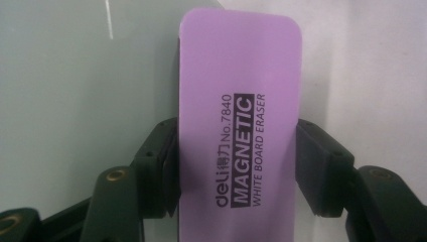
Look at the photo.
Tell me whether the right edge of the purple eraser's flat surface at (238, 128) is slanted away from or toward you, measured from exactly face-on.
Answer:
Away.
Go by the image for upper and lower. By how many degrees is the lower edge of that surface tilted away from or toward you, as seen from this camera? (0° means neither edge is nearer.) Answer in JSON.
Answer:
{"direction": "away", "degrees": 3}
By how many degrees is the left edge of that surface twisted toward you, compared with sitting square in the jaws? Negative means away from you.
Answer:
9
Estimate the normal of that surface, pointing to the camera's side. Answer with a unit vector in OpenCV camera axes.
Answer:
[0.16, 0.02, -0.99]
